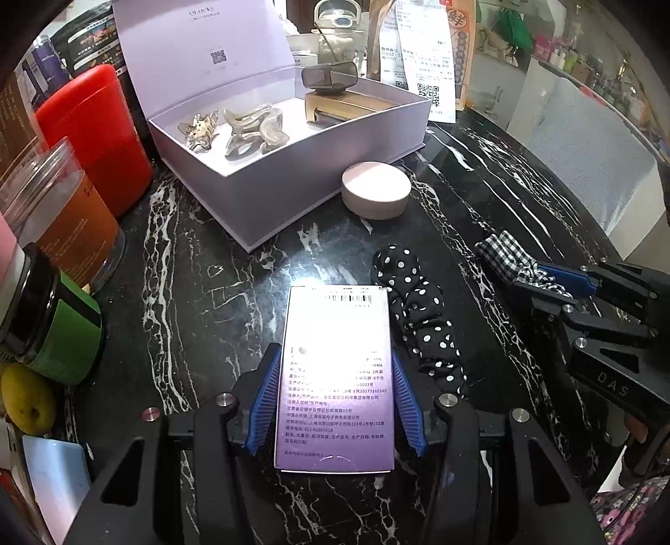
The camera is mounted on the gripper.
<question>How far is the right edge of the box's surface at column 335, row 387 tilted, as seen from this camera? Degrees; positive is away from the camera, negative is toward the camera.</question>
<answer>1</answer>
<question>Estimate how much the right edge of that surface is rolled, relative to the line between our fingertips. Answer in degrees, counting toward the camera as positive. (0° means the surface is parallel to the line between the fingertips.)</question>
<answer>0</answer>
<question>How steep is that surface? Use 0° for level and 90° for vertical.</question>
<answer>0°.</answer>
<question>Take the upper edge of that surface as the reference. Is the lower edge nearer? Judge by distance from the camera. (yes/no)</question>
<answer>Yes.</answer>
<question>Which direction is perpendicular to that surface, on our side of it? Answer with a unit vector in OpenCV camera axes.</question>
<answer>x=0.02, y=-0.56, z=-0.83</answer>
